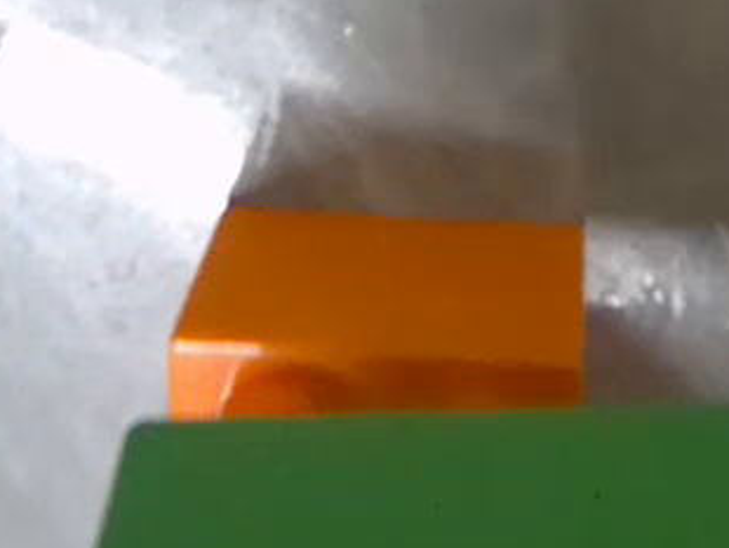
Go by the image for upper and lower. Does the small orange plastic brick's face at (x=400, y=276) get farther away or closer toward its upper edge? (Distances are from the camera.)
Farther away.
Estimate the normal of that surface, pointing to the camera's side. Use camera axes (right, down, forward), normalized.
x=0.03, y=-0.88, z=-0.47
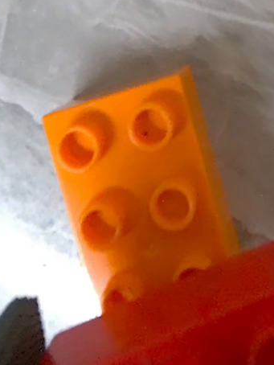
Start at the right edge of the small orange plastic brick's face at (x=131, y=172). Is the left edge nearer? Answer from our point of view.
Nope.
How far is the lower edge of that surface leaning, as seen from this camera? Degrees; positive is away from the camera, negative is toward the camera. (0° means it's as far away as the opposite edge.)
15
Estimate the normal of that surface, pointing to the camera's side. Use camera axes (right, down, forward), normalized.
x=-0.17, y=0.27, z=-0.95
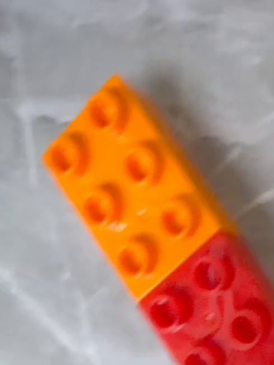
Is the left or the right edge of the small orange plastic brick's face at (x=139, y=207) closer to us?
Right.
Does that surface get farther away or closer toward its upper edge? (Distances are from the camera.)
Farther away.
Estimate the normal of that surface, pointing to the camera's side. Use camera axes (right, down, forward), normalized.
x=-0.51, y=-0.18, z=-0.84
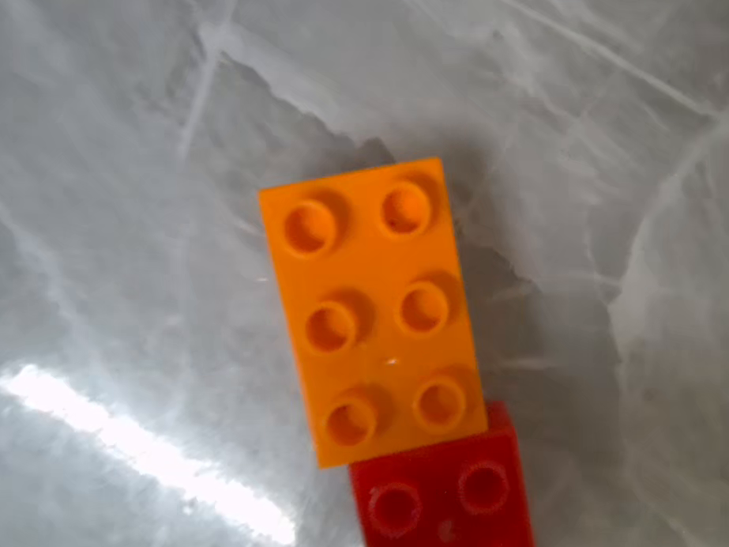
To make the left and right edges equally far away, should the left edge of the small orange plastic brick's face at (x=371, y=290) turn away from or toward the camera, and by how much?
Turn it toward the camera by 5 deg.
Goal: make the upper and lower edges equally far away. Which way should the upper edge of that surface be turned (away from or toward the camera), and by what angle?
Turn it away from the camera by 5 deg.
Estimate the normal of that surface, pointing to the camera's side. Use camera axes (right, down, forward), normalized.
x=-0.10, y=0.06, z=-0.99
